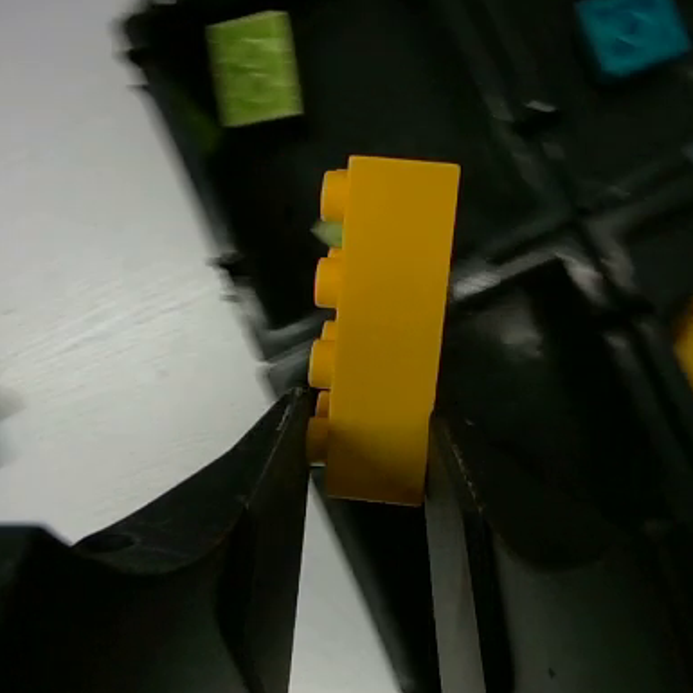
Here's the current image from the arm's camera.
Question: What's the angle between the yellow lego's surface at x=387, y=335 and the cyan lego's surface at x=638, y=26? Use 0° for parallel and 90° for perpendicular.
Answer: 12 degrees

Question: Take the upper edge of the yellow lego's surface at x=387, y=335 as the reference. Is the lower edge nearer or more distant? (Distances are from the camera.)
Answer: More distant

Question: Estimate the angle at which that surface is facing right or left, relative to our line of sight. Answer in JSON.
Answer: {"direction": "left", "degrees": 2}

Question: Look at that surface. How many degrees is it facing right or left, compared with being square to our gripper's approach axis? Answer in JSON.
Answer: {"direction": "left", "degrees": 4}

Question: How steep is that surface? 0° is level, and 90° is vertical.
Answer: 13 degrees

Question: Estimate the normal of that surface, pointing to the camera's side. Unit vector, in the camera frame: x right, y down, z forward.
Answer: [-0.09, 0.21, -0.97]

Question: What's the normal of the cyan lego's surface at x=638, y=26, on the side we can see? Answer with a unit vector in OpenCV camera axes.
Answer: [-0.22, 0.05, -0.97]

